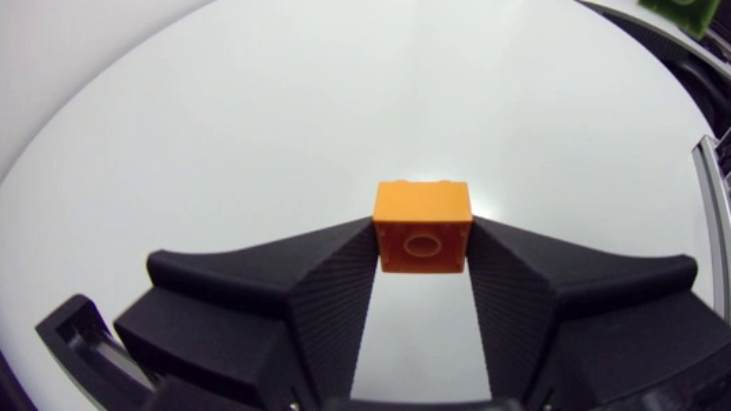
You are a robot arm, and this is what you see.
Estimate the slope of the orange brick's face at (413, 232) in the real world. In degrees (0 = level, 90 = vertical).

73 deg

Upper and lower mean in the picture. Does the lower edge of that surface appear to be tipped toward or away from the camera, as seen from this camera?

Away

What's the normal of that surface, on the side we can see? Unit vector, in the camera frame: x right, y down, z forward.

(-0.17, 0.65, -0.74)

